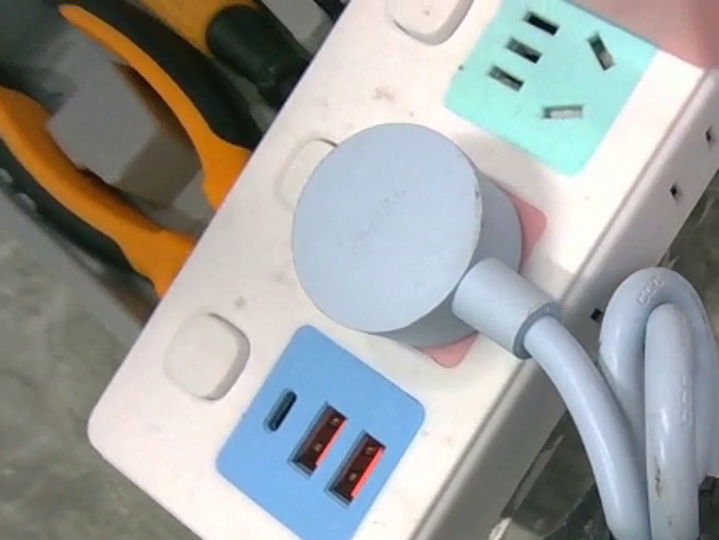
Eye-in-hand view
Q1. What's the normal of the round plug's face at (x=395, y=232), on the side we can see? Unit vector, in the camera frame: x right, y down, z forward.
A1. x=-0.54, y=-0.24, z=-0.81

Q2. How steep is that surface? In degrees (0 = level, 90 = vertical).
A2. 5°

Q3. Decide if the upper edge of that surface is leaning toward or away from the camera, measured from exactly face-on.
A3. Away

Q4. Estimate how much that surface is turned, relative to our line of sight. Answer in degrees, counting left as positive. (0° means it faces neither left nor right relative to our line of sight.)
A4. 31

